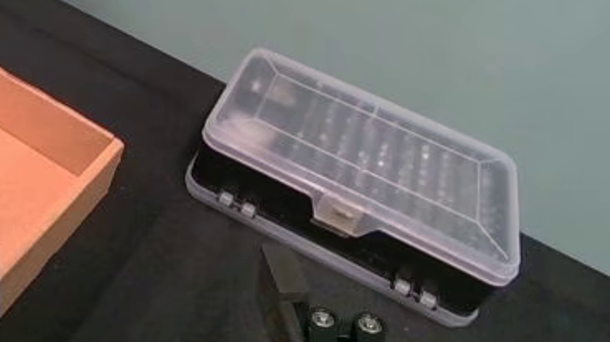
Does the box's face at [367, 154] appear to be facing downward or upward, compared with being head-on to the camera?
Up
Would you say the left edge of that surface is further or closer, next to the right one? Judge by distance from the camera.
Closer
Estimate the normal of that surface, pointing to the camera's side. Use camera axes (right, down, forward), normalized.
(0.37, -0.64, -0.68)
